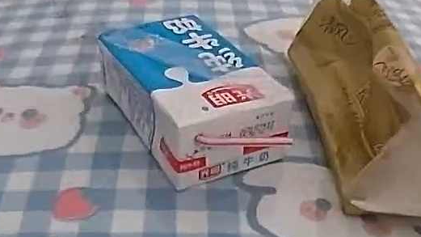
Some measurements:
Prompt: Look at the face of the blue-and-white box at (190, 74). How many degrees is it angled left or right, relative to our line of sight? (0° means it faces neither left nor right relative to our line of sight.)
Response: 2° right

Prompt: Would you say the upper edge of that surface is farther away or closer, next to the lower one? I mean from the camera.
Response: Farther away

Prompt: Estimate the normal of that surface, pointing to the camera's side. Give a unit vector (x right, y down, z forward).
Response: [0.05, -0.80, -0.59]

